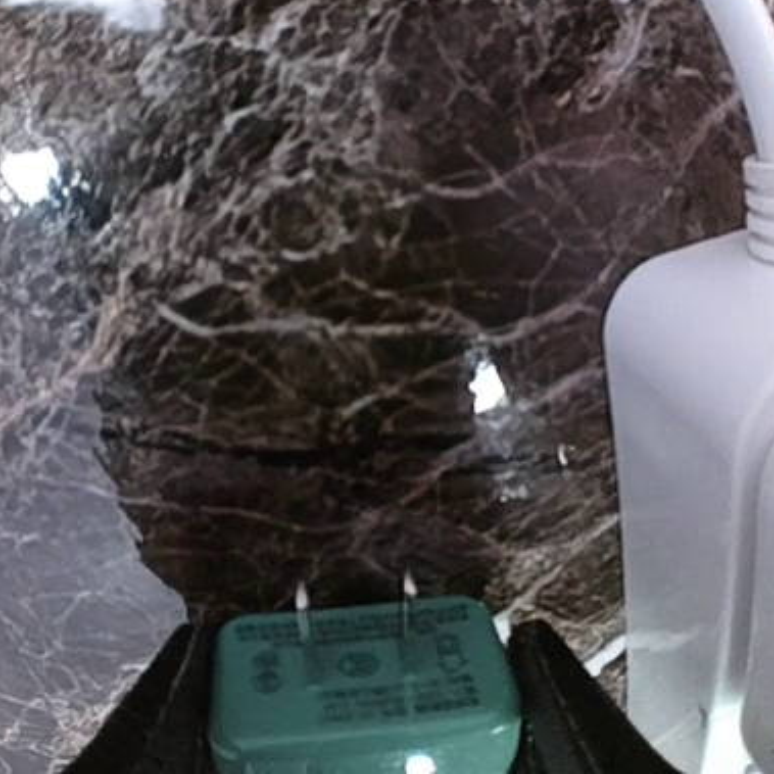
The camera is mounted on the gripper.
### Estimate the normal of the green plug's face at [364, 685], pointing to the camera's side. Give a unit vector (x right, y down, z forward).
x=-0.03, y=-0.82, z=-0.58

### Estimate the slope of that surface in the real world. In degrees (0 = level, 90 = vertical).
81 degrees.

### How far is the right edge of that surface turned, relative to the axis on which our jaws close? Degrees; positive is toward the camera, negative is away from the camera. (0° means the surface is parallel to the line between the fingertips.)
1

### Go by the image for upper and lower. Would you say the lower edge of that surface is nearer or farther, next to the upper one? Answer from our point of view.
Nearer.

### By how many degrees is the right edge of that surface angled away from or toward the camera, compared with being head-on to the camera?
Toward the camera by 3 degrees.

